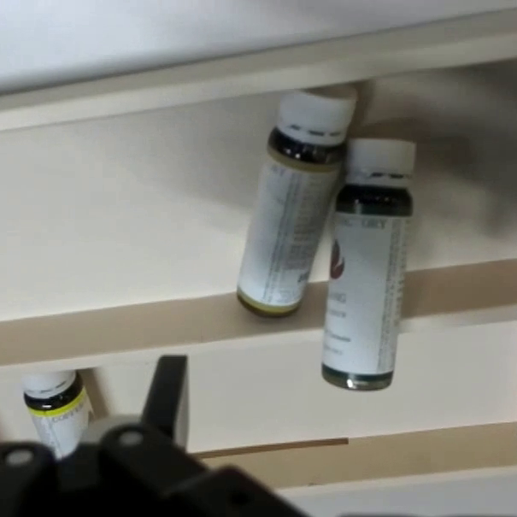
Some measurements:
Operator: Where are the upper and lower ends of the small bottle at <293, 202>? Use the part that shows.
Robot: <323, 80> and <265, 316>
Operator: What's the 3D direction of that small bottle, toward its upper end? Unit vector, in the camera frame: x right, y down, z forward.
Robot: [0.19, -0.85, -0.50]
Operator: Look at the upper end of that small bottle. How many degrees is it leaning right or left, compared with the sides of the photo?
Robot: 14 deg right
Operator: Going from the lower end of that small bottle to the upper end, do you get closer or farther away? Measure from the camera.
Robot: closer
